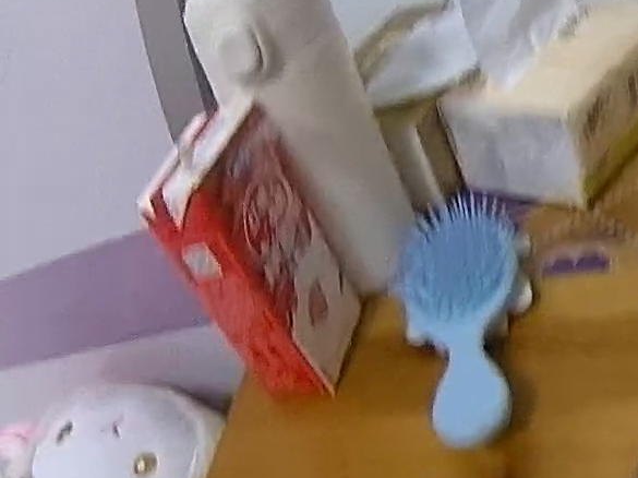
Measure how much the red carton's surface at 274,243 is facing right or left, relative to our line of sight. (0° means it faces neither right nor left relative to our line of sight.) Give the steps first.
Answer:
Normal (right, down, forward): [0.82, -0.10, -0.56]
Result: Right by 53 degrees
